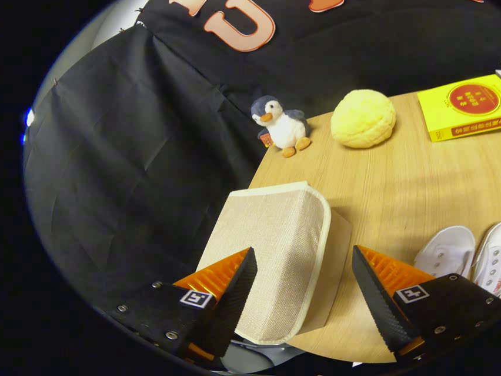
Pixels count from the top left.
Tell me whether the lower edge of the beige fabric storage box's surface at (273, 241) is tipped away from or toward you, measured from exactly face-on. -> Toward.
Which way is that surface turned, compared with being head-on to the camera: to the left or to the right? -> Left.
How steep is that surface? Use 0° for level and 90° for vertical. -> 2 degrees.
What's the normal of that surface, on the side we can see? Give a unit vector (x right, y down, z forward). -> x=-0.70, y=-0.47, z=-0.53
